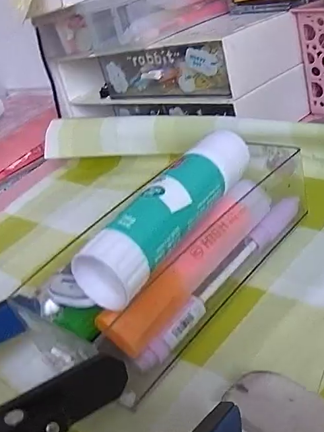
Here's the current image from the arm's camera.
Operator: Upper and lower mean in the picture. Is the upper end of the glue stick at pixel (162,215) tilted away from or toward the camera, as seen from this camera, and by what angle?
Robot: away from the camera by 36 deg
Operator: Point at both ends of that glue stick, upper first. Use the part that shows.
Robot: (240,137) and (89,297)
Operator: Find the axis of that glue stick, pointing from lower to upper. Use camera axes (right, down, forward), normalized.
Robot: x=0.57, y=-0.60, z=0.56
